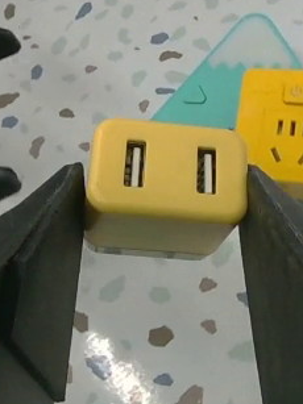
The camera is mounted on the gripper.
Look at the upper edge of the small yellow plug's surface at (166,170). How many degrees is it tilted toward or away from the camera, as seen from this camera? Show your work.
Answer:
Normal (right, down, forward): (0.09, -0.29, -0.95)
Result: 20 deg away from the camera
